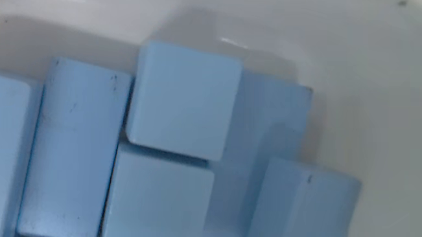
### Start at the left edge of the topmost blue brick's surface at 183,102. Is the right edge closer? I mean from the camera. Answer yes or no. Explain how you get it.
Normal (right, down, forward): x=0.24, y=0.12, z=-0.96
Result: No

